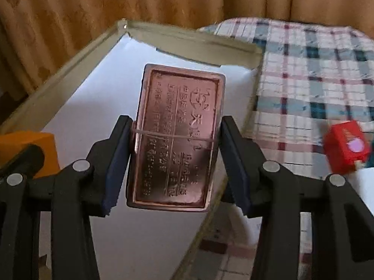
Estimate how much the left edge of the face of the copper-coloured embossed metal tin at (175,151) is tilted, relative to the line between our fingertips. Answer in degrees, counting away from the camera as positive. -4
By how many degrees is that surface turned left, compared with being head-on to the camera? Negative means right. -4
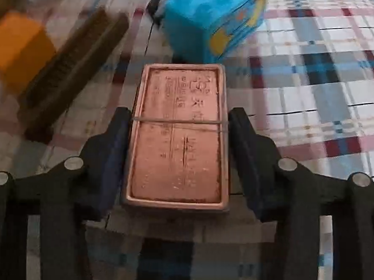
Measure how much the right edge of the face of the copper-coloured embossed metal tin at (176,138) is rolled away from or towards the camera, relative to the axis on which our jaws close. Towards by 5°.
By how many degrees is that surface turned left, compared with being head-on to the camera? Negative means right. 5
